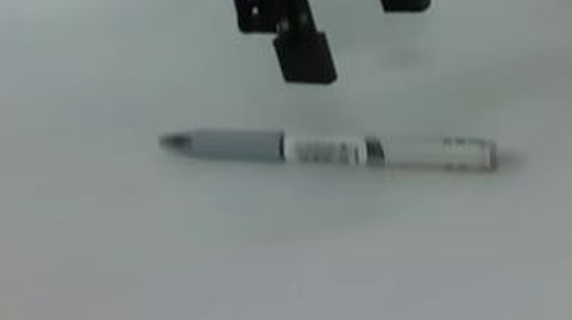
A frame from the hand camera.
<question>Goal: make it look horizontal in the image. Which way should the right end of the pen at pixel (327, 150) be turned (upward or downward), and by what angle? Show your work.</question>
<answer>Ends: right (498, 159); left (159, 141)
Result: turn it upward by 3 degrees</answer>
